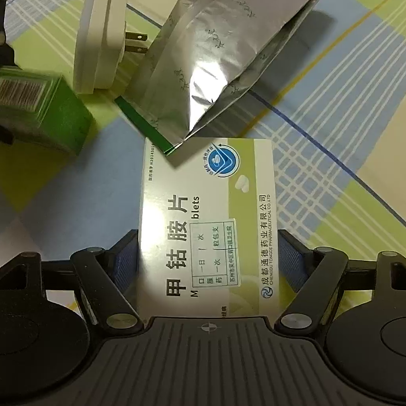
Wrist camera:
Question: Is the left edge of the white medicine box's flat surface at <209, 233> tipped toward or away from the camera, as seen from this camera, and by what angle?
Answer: 2 deg toward

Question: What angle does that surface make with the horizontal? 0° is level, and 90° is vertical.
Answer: 2 deg

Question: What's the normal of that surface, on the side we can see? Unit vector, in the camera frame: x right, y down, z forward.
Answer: x=0.02, y=-0.23, z=-0.97

